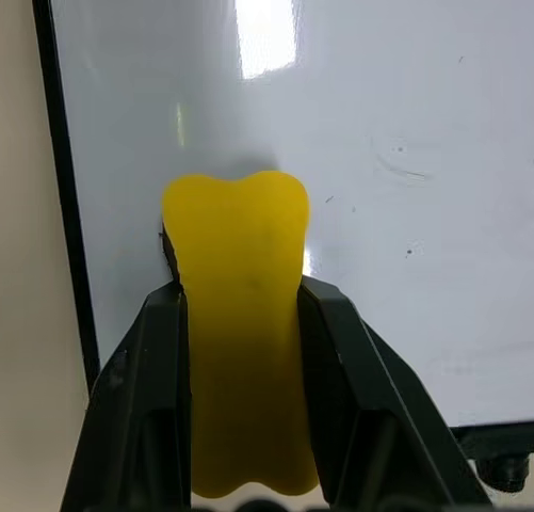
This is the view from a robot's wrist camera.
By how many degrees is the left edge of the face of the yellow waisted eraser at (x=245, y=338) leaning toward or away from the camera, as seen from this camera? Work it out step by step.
Normal (right, down, forward): (0.16, -0.12, -0.98)
Result: Toward by 6°.
